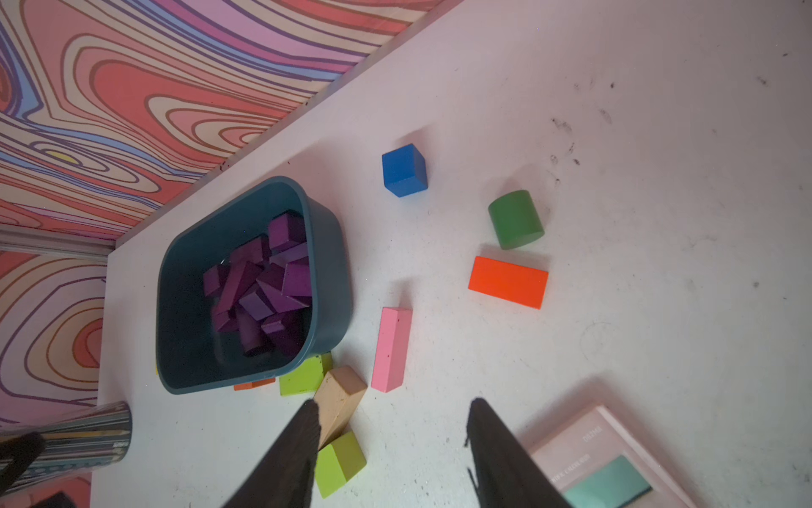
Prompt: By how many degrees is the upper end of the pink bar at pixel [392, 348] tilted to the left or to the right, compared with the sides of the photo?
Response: 7° to the right

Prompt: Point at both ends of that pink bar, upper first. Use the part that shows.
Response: [397, 307] and [386, 393]

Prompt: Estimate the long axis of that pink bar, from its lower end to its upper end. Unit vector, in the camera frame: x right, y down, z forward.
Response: (0.13, -0.99, 0.07)

